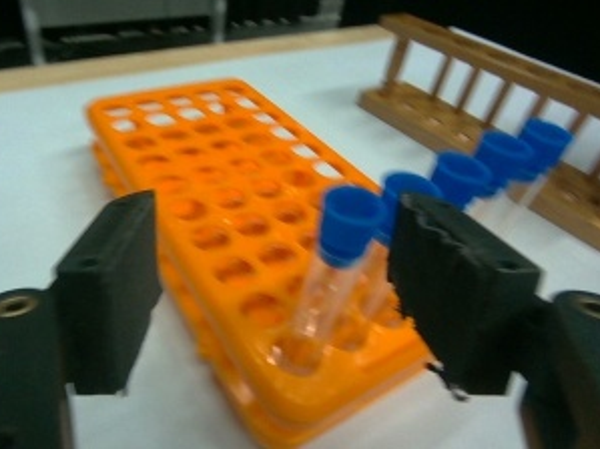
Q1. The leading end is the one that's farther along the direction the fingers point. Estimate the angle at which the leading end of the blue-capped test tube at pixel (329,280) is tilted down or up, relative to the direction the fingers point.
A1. Down by 63 degrees

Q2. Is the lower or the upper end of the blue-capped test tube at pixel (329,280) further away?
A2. Lower

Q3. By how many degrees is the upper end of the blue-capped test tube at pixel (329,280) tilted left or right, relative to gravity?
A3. Right by 1 degree

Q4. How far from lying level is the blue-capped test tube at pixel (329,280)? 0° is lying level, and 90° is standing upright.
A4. 86 degrees

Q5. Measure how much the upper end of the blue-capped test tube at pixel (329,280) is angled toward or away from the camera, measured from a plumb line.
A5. Toward by 4 degrees

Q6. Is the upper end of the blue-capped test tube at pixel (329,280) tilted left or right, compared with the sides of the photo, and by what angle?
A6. Right by 20 degrees

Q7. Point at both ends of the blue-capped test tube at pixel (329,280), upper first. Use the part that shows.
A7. (363,189) and (294,374)

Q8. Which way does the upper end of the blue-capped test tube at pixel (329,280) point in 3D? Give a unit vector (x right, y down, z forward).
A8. x=0.18, y=-0.69, z=-0.70

